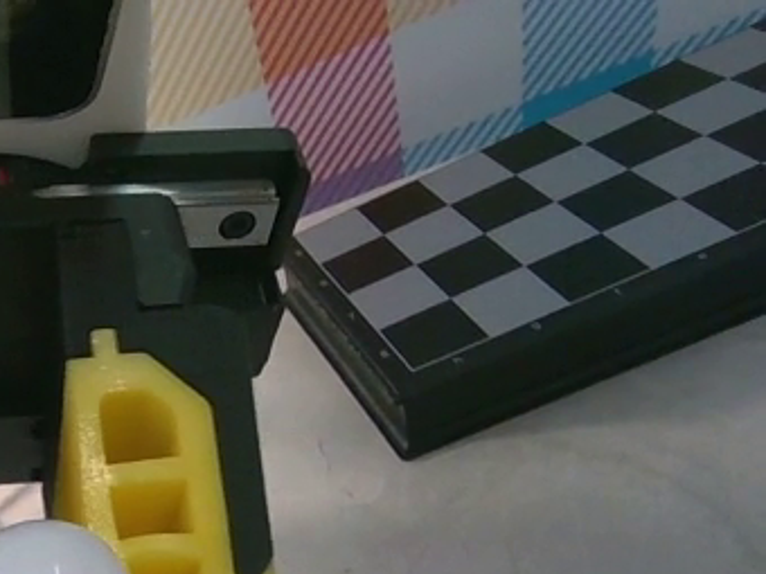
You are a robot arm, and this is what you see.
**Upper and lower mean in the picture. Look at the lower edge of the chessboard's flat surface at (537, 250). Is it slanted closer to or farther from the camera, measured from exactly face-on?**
closer

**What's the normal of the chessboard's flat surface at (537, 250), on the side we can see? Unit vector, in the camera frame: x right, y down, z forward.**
x=-0.14, y=-0.80, z=-0.58

